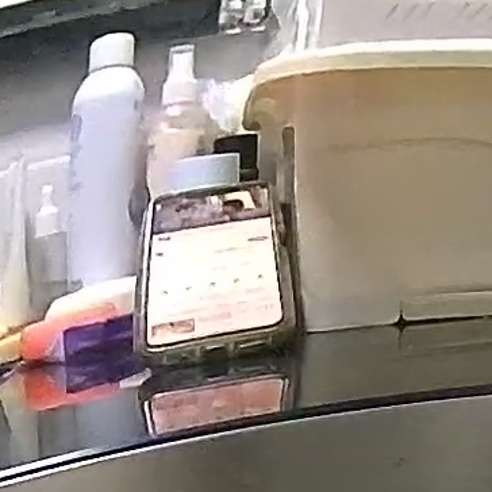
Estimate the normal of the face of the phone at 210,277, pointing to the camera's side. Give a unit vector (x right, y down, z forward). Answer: [-0.05, -0.86, -0.51]
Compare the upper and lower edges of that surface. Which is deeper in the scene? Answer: The upper edge
